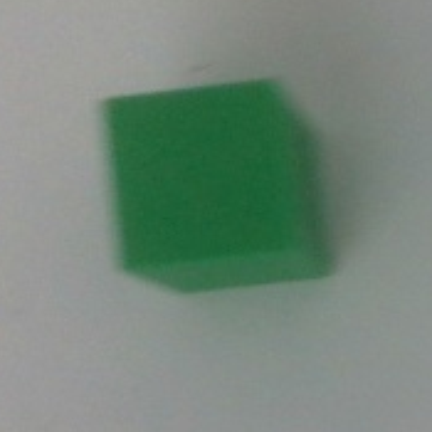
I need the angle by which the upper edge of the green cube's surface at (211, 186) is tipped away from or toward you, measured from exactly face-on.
away from me by 9°
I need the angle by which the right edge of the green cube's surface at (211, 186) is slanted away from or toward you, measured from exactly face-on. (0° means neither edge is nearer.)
toward me by 15°
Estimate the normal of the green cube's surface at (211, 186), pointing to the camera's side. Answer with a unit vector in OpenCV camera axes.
[-0.25, -0.12, -0.96]
